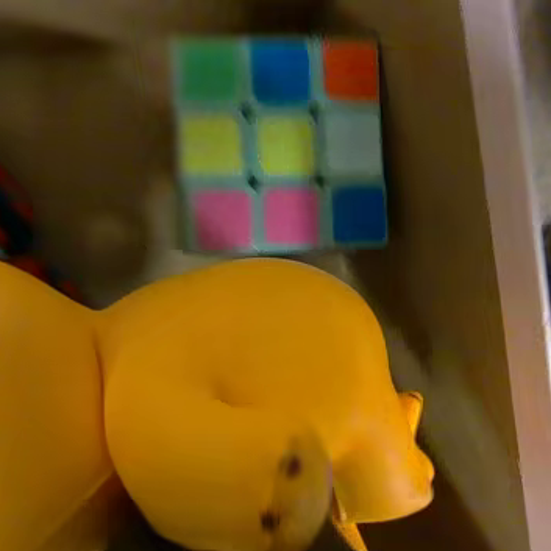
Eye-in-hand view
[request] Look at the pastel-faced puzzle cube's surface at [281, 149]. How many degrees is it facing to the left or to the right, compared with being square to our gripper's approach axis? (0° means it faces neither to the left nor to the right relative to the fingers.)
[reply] right by 8 degrees
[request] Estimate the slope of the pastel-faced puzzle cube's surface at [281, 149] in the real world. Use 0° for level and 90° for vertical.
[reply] 2 degrees
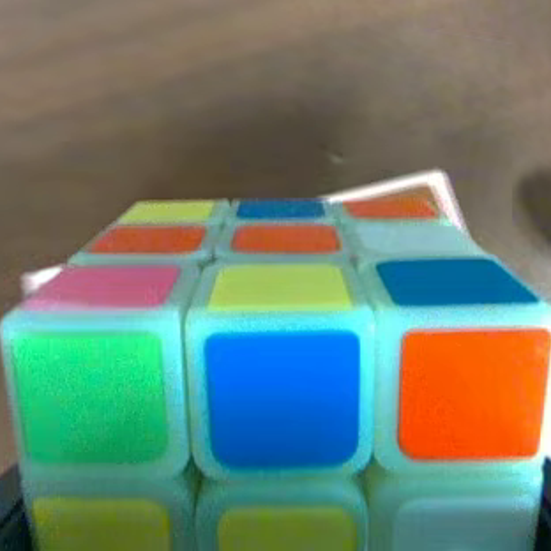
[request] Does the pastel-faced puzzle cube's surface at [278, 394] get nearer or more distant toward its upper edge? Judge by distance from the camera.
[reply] nearer
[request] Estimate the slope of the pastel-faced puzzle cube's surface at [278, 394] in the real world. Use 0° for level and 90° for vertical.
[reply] 28 degrees
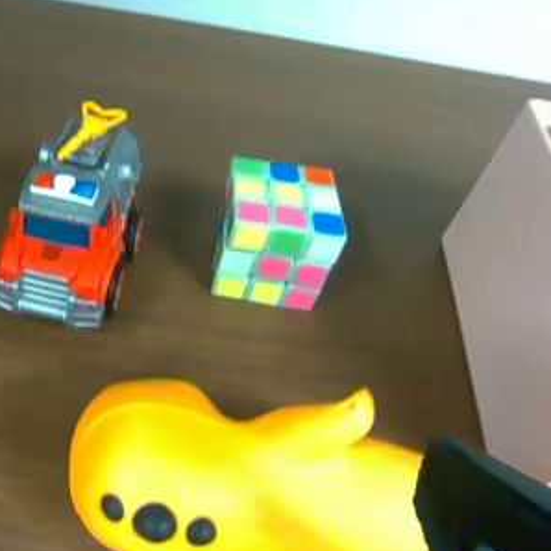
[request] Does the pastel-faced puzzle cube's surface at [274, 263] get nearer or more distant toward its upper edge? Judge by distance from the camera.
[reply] nearer
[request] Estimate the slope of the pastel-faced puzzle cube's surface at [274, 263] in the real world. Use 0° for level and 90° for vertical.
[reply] 90 degrees
